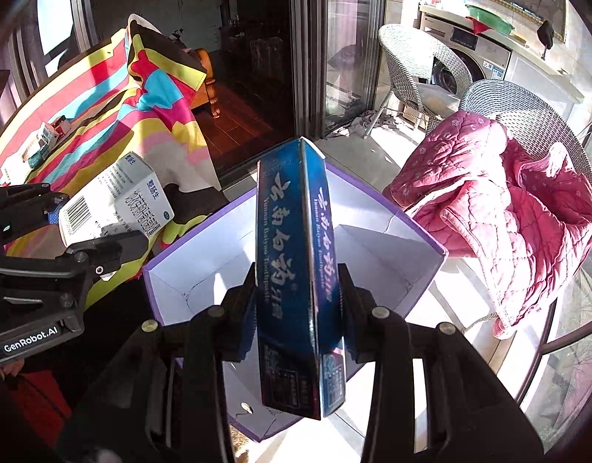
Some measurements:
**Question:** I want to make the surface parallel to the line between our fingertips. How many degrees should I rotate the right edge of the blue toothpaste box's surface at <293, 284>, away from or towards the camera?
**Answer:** Turn it 32 degrees away from the camera.

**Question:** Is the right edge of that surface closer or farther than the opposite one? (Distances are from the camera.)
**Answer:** Closer.

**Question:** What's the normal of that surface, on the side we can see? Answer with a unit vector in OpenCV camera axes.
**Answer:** (-0.54, -0.29, -0.79)

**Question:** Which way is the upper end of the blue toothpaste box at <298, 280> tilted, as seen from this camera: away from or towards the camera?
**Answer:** Away from the camera.

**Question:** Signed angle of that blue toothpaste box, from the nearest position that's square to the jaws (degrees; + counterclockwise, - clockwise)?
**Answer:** 5

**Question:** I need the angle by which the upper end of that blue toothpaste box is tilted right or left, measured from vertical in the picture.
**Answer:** 4 degrees left.

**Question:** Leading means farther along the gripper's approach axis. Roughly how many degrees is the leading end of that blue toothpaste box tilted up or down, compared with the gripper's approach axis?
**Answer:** 49 degrees up.

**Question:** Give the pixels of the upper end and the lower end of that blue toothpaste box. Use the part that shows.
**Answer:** <289, 138> and <307, 420>

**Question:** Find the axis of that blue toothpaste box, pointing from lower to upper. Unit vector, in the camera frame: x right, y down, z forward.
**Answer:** (-0.06, -0.93, 0.36)

